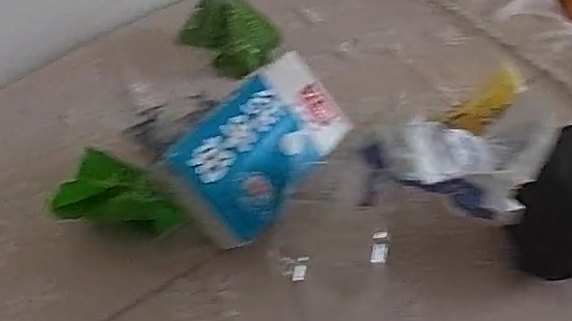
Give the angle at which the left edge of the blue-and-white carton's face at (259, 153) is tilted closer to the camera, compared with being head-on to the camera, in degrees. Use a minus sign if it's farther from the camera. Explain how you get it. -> Normal (right, down, forward): (0.54, -0.17, -0.83)
Result: 31
